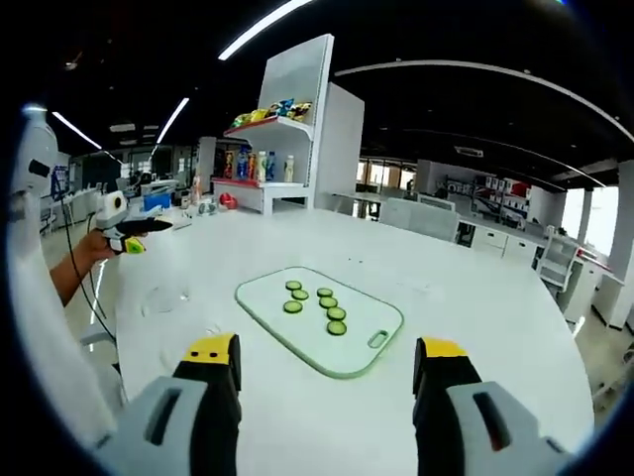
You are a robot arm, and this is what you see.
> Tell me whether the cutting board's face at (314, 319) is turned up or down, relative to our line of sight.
up
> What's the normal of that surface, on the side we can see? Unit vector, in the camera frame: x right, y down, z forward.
(0.09, -0.95, -0.30)
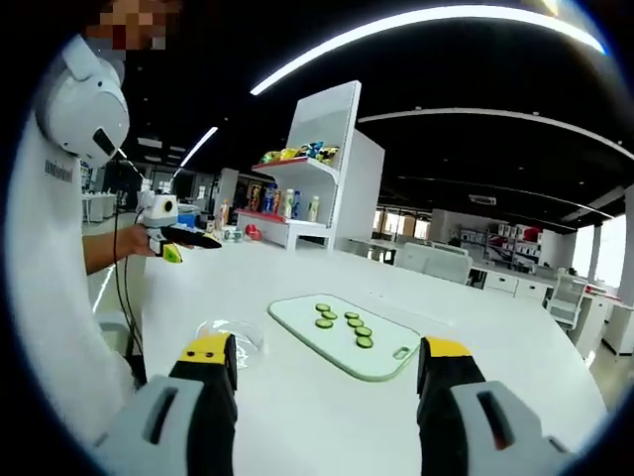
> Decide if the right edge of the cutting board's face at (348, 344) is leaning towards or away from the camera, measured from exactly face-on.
away from the camera
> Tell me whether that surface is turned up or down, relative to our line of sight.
up
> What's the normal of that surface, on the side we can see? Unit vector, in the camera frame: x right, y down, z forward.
(0.17, -0.98, -0.10)
